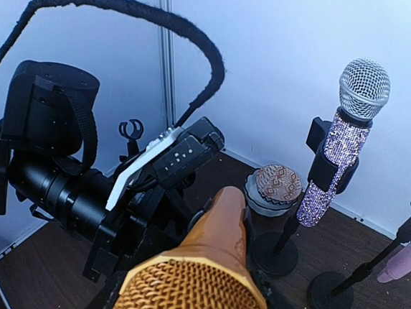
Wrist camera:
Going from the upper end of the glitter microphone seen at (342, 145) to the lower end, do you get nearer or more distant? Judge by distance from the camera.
More distant.

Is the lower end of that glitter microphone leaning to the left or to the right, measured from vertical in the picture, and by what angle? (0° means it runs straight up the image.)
23° left.

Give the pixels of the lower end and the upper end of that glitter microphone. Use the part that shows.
(301, 224) and (372, 61)

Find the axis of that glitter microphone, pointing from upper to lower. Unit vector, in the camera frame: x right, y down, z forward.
[0.01, 0.72, 0.69]

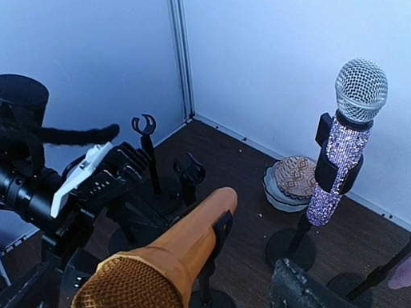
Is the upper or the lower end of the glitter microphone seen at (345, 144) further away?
Lower.

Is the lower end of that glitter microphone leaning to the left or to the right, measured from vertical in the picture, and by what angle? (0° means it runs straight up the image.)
18° left.

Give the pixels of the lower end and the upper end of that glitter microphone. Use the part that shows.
(313, 224) and (367, 60)

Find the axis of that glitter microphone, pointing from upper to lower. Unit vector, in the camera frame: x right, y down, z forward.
[0.09, 0.69, 0.72]

